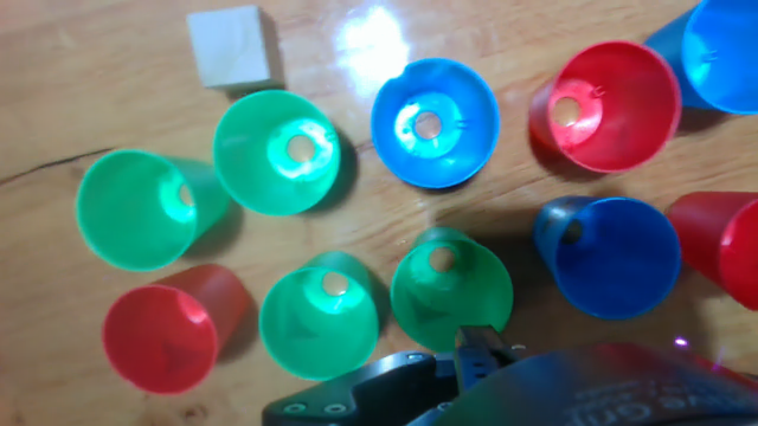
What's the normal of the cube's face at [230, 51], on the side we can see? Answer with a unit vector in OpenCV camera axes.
x=-0.05, y=0.18, z=-0.98

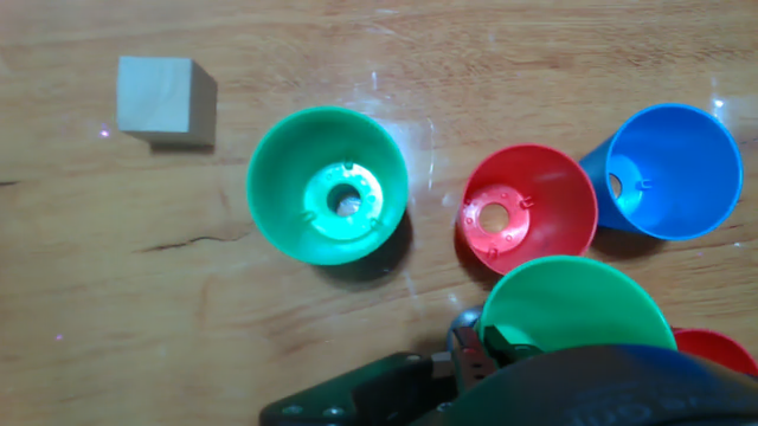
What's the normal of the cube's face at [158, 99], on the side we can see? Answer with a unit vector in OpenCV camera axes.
x=-0.02, y=-0.05, z=-1.00

